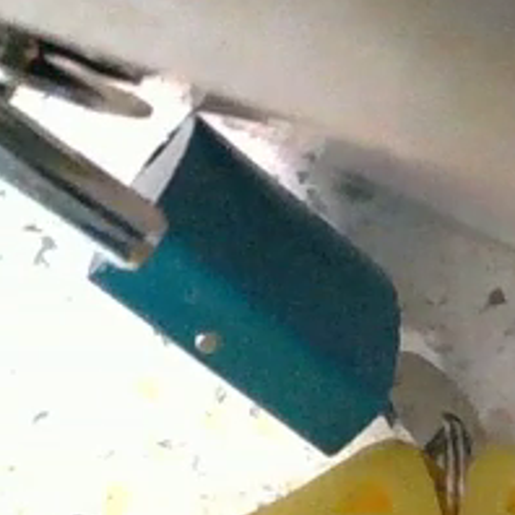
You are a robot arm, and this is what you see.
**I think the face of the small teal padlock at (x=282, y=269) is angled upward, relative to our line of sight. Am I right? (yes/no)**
Yes.

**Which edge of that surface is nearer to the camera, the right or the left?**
The left edge.

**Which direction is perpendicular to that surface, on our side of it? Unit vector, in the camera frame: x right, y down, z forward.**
[0.56, -0.47, -0.68]

